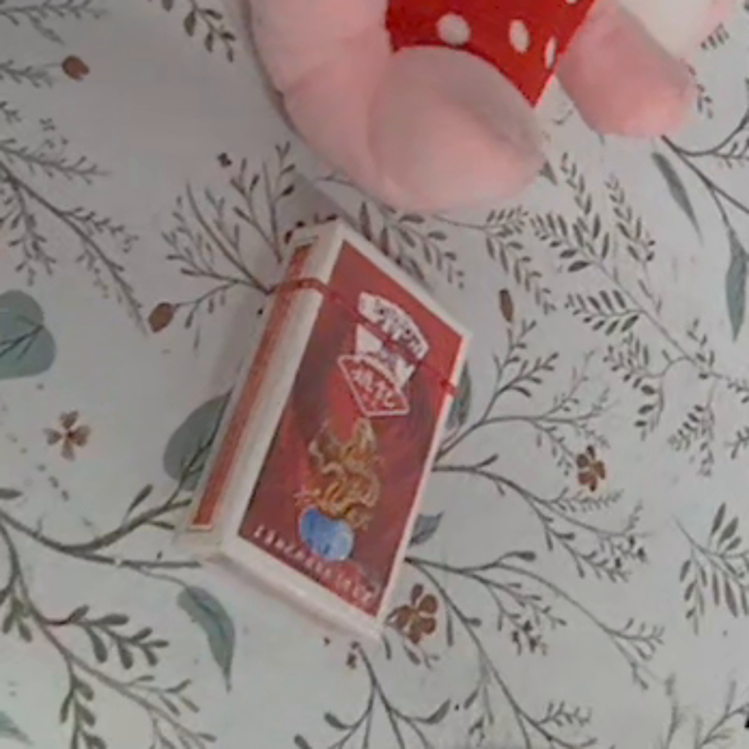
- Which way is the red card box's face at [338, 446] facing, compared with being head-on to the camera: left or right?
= Right.
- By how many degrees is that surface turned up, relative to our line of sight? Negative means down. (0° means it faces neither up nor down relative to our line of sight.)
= 2
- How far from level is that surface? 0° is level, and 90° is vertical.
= 0 deg.
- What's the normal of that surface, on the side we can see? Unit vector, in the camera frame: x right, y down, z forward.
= [0.67, -0.06, -0.74]
